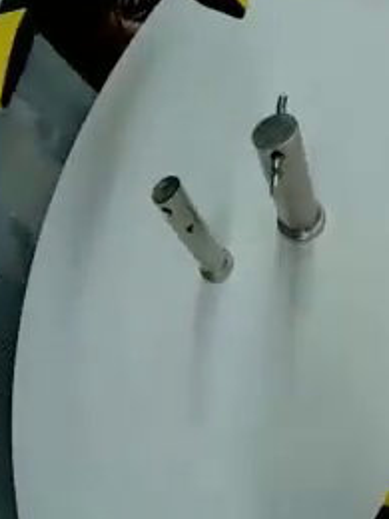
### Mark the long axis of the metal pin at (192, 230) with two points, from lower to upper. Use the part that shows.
(226, 278) and (159, 181)

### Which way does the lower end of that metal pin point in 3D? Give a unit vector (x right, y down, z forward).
x=0.41, y=0.46, z=0.79

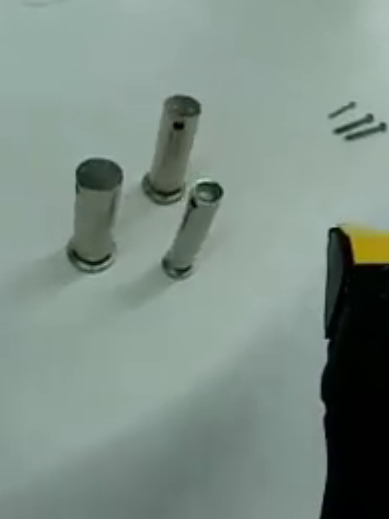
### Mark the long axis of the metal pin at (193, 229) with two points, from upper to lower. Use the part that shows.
(212, 180) and (172, 278)

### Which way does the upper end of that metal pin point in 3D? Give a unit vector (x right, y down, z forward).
x=0.22, y=-0.51, z=-0.83

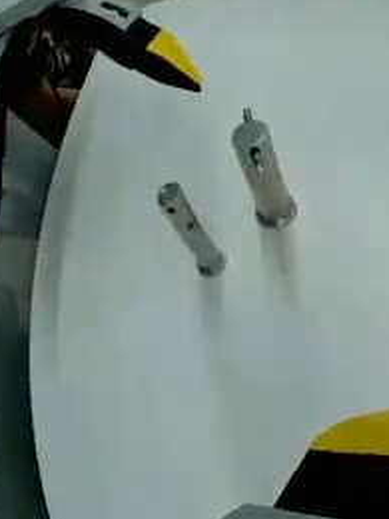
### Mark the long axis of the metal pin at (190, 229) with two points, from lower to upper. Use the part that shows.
(218, 272) and (163, 186)

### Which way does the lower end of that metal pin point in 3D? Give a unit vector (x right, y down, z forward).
x=0.40, y=0.51, z=0.76

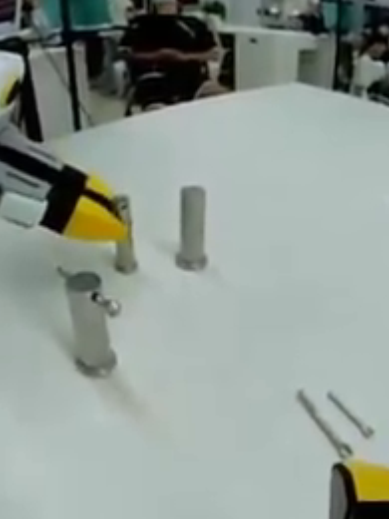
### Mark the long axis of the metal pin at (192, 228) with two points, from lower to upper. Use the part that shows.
(191, 270) and (192, 186)

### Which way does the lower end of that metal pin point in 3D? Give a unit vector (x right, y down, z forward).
x=-0.03, y=0.84, z=0.53

